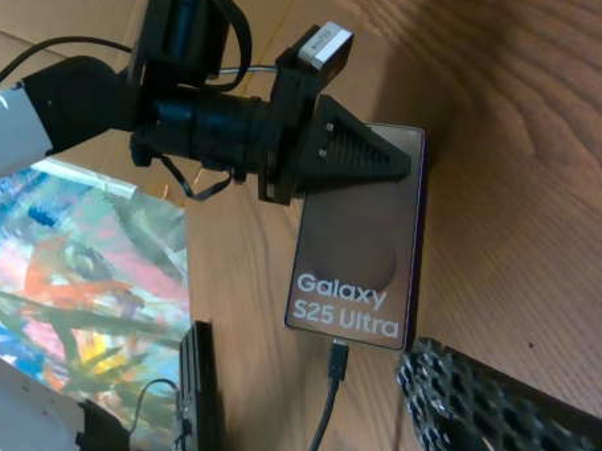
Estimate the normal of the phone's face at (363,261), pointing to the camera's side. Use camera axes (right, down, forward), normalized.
(-0.01, -0.28, -0.96)
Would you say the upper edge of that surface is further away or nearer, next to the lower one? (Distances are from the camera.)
further away
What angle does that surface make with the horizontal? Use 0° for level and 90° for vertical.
55°
